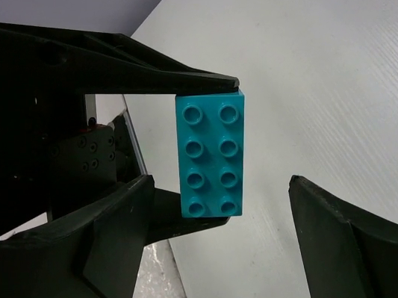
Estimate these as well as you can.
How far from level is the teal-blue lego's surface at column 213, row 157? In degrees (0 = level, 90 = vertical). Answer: 47 degrees
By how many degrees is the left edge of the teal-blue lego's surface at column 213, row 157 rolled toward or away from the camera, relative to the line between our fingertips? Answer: 3 degrees toward
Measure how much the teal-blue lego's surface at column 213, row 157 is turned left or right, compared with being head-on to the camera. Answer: 0 degrees
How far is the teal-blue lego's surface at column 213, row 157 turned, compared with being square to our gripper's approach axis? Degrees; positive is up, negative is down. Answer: 31
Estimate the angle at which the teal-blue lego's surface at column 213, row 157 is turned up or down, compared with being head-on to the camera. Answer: 21 degrees down
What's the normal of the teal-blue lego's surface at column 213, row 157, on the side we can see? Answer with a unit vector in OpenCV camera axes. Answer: x=-0.04, y=0.33, z=-0.94
